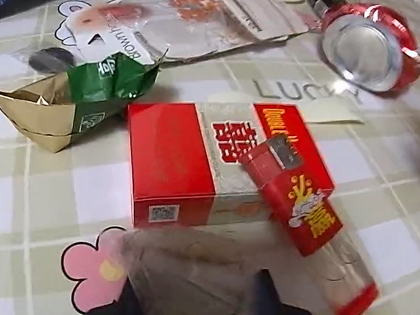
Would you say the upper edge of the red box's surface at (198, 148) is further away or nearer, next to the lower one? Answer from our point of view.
Further away.
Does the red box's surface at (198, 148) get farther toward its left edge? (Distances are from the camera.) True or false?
False.
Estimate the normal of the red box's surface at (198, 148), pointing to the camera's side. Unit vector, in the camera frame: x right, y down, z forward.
x=0.16, y=-0.65, z=-0.74
